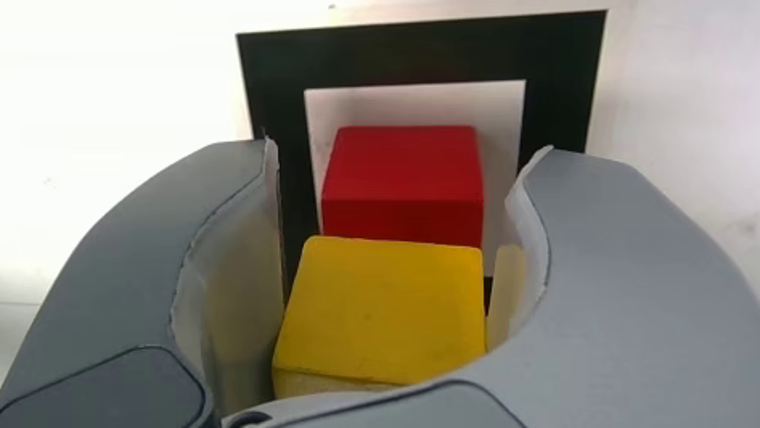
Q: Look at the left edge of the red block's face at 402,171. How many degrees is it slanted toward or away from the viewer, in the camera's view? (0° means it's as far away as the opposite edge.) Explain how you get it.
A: Normal (right, down, forward): x=-0.02, y=-0.82, z=-0.58
Result: 0 deg.
